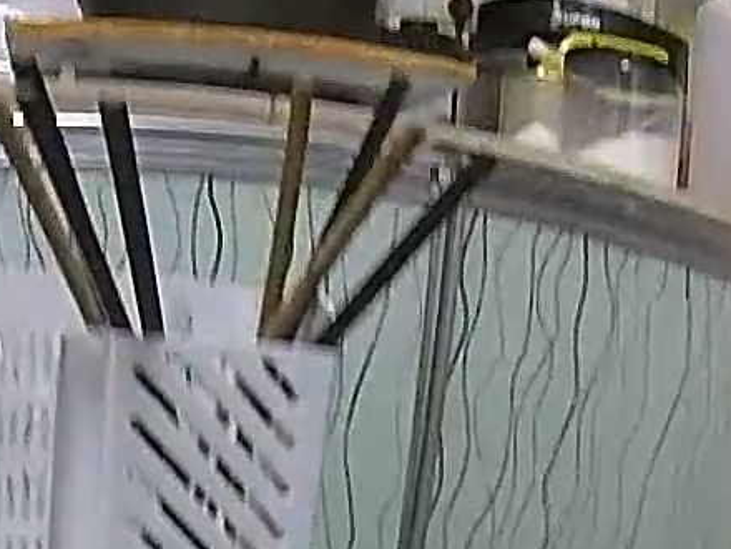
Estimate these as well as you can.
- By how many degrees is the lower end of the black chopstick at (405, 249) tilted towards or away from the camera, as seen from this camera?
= 7° away
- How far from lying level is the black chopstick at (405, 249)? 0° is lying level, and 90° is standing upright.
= 57°
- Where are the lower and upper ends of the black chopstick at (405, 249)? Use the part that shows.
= (323, 346) and (488, 155)
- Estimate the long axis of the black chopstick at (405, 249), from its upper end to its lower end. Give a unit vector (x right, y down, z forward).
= [-0.61, 0.77, 0.17]
